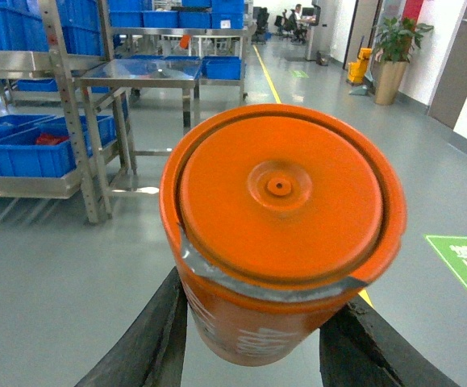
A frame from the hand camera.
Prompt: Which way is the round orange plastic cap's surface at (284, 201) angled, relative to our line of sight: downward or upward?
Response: up

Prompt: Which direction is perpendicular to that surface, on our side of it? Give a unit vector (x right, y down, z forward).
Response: x=0.04, y=-0.30, z=-0.95

